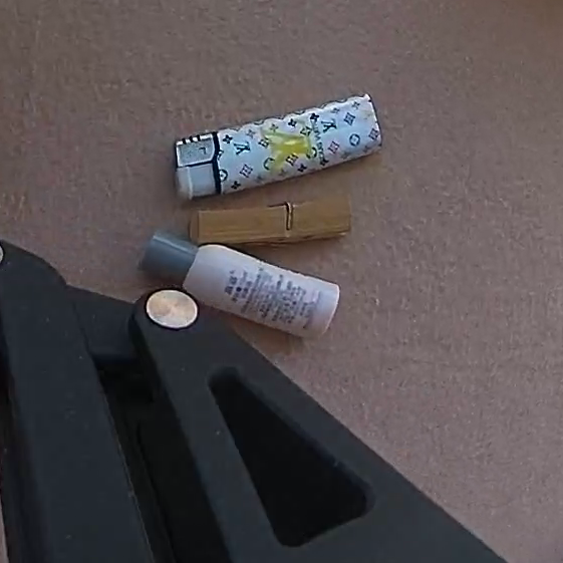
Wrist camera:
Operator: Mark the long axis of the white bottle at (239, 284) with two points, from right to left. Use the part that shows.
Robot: (332, 317) and (145, 248)
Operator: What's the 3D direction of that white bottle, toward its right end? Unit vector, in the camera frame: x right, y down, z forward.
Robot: (0.92, 0.37, 0.12)
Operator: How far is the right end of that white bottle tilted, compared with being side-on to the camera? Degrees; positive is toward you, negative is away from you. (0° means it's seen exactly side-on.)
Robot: -3
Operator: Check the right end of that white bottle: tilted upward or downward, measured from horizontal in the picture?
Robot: down
